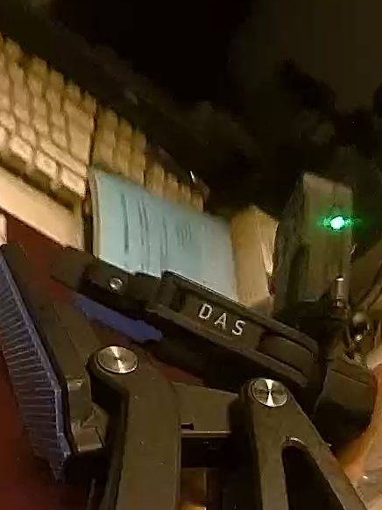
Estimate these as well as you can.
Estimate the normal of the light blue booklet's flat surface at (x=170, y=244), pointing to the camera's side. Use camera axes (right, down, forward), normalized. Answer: [0.73, -0.43, -0.52]
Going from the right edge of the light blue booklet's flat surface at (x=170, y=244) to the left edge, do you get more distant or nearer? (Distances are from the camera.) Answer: nearer
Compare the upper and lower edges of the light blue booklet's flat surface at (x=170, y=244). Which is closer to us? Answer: the lower edge
